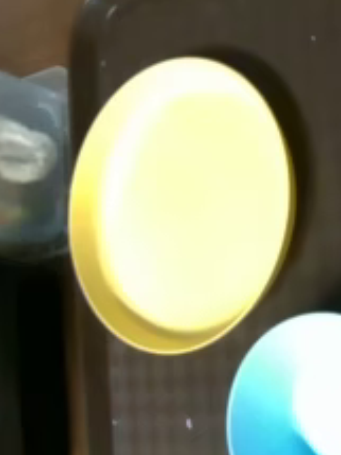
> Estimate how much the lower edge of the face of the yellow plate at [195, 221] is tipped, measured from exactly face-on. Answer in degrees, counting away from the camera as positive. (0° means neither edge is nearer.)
-8
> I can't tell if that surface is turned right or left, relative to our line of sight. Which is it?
left
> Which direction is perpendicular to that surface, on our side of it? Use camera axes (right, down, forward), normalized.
x=-0.70, y=-0.10, z=-0.71
